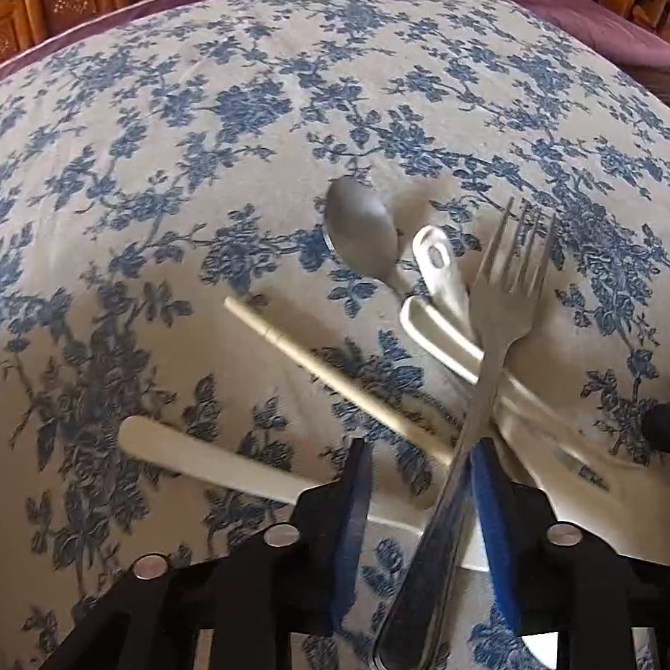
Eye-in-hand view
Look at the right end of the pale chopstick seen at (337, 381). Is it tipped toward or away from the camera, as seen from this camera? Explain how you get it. Ends: right (452, 458); left (225, 299)
Axis, left to right (right, down, forward): (0.78, 0.52, -0.34)
Result: toward
